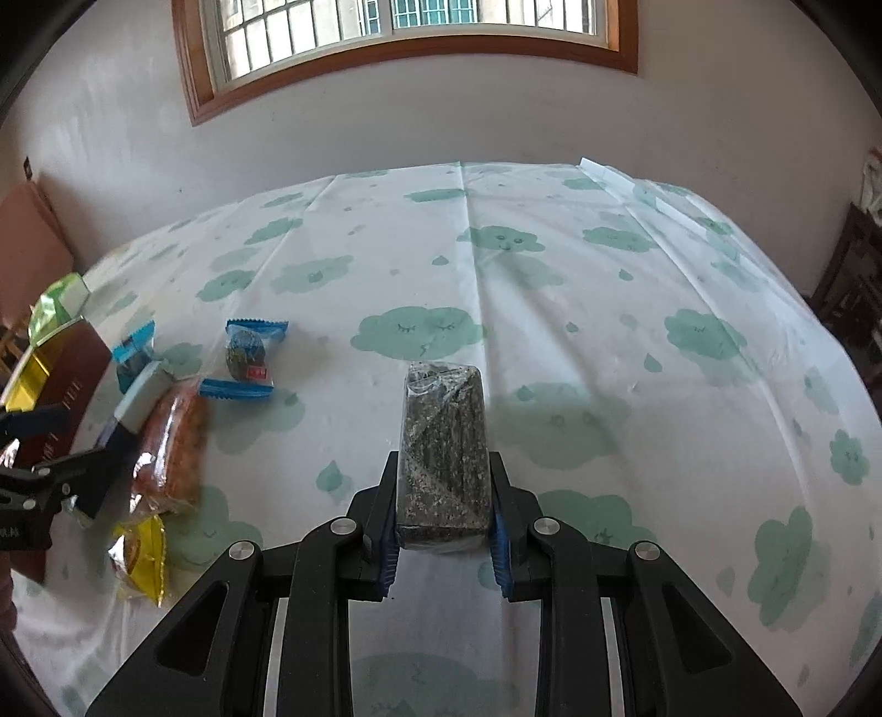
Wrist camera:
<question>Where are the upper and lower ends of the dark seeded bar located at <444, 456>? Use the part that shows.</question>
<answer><440, 361> and <447, 550></answer>
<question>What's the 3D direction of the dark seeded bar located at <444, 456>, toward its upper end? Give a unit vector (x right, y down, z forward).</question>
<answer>(-0.03, -0.75, 0.66)</answer>
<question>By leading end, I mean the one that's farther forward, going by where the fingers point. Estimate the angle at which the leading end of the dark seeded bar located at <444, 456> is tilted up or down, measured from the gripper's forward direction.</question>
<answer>37 degrees up</answer>
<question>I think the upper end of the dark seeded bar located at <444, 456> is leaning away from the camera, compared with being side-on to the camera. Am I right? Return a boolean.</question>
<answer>true</answer>
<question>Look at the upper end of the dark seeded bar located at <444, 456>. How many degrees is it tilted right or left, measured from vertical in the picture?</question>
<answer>2 degrees left</answer>
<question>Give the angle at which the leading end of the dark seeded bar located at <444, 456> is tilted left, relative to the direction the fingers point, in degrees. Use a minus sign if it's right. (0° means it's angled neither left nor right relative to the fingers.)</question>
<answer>2</answer>
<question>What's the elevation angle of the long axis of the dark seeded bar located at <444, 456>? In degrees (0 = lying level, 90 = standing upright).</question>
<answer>2 degrees</answer>
